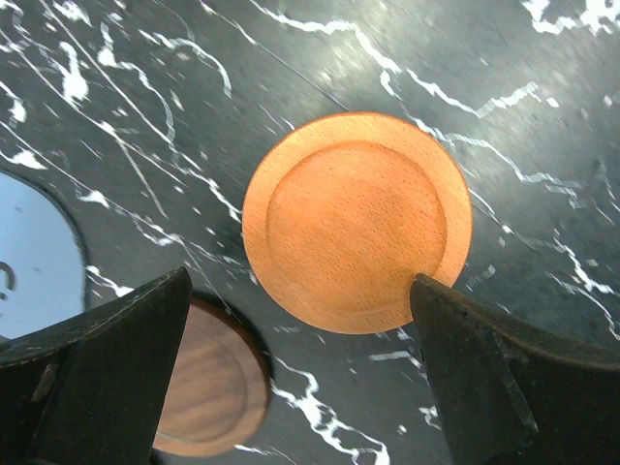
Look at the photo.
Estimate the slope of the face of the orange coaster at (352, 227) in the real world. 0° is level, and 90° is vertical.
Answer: 3 degrees
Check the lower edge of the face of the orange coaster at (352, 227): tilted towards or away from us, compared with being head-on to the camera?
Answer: away
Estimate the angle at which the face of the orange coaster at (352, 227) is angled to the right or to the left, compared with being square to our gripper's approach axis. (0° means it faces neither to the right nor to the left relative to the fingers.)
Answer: 11 degrees left
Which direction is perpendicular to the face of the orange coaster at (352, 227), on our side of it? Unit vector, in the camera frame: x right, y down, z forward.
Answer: [-0.15, 0.29, -0.94]
